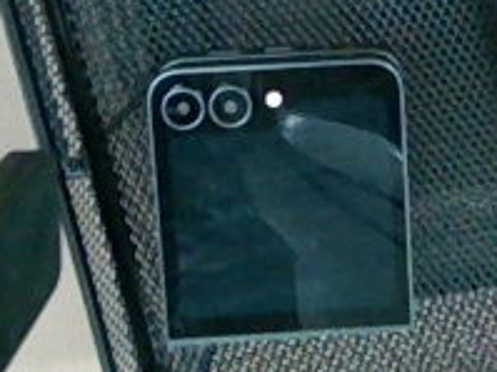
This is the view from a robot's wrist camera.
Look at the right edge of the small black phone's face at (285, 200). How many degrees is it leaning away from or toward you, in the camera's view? 8° toward me
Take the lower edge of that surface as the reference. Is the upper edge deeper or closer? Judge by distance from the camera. closer
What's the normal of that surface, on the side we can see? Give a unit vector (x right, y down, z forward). x=-0.16, y=0.43, z=-0.89
